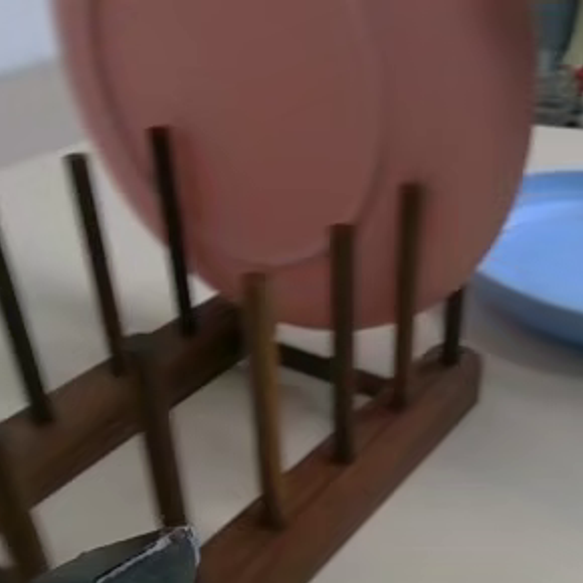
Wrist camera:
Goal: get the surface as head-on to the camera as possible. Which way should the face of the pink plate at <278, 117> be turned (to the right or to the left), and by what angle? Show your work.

Normal (right, down, forward): x=-0.58, y=0.36, z=-0.73
Result: turn it 38 degrees right

